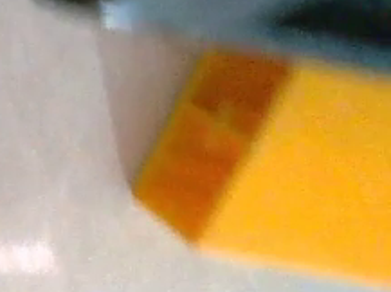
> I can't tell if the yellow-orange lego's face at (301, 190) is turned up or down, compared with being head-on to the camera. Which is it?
down
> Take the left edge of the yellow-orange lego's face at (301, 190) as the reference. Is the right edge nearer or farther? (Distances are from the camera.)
farther
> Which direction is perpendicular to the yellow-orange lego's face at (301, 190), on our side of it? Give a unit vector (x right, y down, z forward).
x=0.56, y=0.45, z=-0.70
